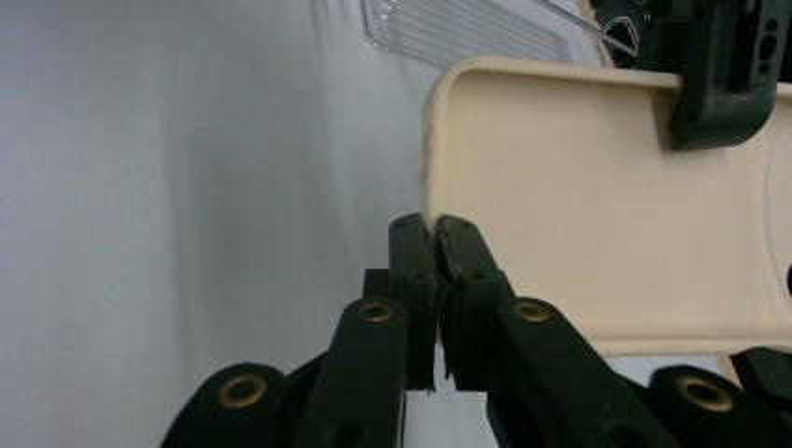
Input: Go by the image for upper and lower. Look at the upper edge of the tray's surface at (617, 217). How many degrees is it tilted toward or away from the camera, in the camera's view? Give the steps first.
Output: Normal (right, down, forward): [0.16, 0.04, -0.99]
Result: toward by 2°
